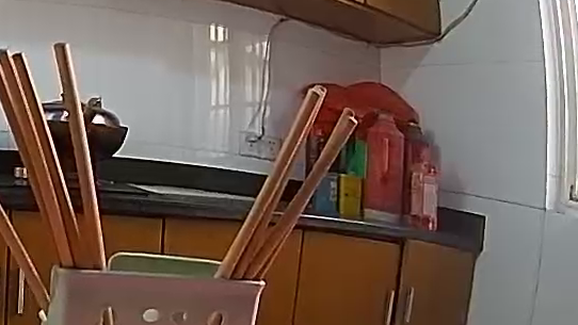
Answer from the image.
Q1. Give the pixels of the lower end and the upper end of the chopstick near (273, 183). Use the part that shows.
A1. (222, 280) and (319, 85)

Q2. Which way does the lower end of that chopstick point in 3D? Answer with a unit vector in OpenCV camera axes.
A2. (-0.48, 0.87, 0.10)

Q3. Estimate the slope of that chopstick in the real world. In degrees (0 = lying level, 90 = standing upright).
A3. 67 degrees.

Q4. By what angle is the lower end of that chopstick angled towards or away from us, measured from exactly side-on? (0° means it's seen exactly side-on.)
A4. 8 degrees away from us.

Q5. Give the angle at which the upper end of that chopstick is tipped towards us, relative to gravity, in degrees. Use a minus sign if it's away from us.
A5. 10

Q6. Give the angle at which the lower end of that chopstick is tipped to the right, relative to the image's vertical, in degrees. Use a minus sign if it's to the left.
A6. -26

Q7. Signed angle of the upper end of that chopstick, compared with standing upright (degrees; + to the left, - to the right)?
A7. -22

